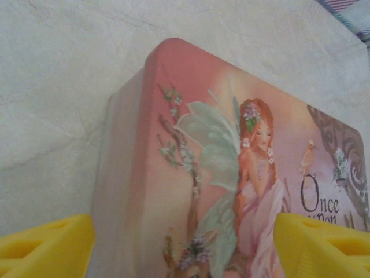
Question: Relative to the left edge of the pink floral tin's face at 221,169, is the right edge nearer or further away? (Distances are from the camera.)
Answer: Further away

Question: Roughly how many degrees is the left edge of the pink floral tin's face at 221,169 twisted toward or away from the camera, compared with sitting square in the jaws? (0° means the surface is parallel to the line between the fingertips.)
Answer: 34 degrees toward

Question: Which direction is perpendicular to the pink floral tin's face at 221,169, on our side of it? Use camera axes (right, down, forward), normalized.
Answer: x=0.58, y=-0.13, z=-0.81

